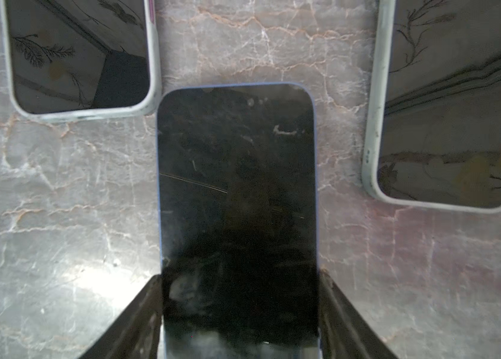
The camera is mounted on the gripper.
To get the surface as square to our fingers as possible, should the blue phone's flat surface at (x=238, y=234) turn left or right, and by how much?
turn it 3° right
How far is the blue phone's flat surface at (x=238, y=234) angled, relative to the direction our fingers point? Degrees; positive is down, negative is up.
-27
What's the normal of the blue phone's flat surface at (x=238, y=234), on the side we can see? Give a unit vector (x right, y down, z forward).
x=0.03, y=0.02, z=-1.00
